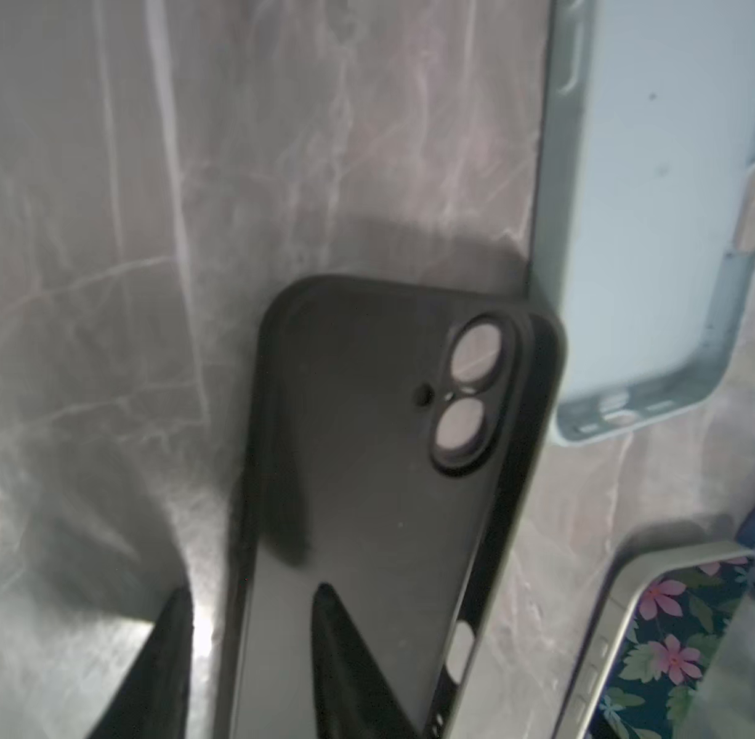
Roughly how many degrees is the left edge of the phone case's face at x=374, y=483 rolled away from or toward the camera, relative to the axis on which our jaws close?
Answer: Toward the camera by 17 degrees.
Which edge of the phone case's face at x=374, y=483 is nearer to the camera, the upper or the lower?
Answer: The upper edge.
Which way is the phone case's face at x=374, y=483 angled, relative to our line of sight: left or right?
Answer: Right.
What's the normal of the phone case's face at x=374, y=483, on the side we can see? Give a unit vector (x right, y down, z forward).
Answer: (0.54, 0.28, -0.79)
